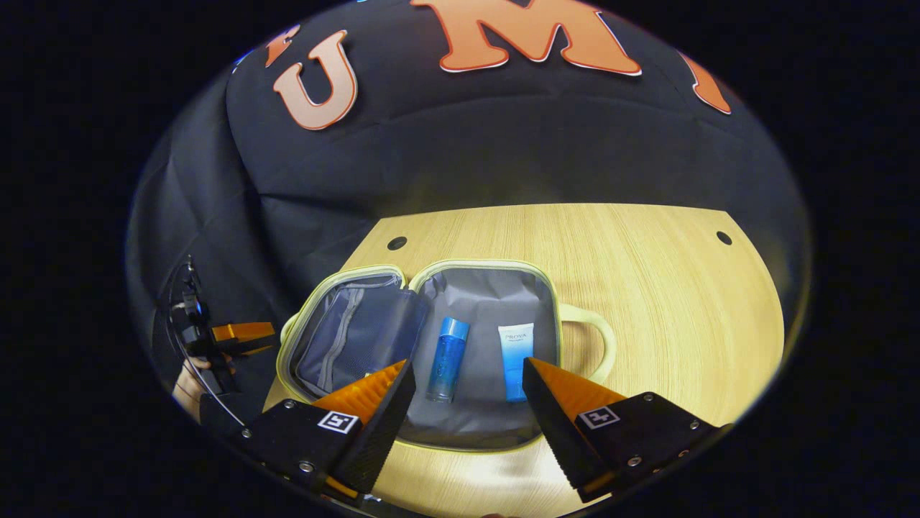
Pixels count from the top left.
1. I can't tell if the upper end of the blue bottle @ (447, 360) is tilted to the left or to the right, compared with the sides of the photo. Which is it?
right
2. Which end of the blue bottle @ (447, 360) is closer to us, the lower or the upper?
the lower end
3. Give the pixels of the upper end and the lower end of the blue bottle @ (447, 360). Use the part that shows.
(457, 318) and (438, 402)
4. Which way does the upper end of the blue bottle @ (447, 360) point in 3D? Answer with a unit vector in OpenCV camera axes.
[0.17, -0.75, 0.64]
